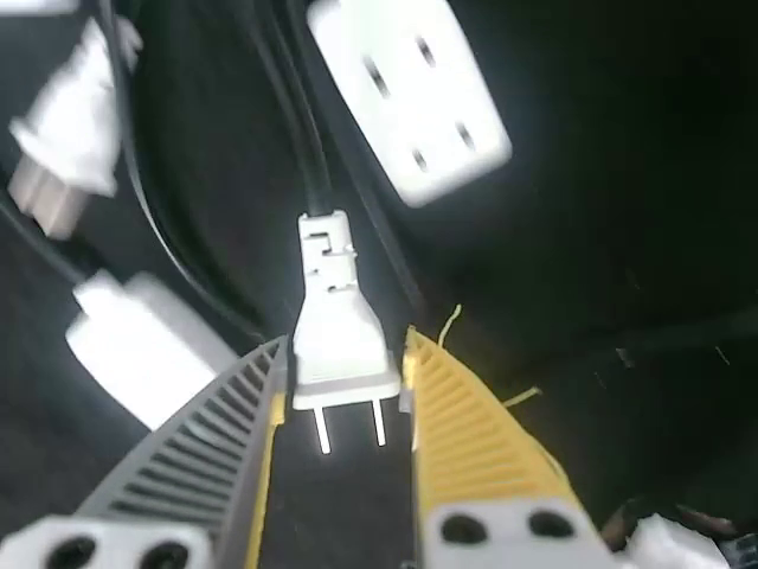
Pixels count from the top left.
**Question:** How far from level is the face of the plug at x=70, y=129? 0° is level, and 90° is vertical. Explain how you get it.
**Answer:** Normal (right, down, forward): x=0.08, y=0.49, z=-0.87
Up: x=0.09, y=0.49, z=-0.87
Result: 1°

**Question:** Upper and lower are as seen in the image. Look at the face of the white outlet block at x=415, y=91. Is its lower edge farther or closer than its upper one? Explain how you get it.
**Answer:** Normal (right, down, forward): x=0.05, y=0.52, z=-0.85
Result: farther

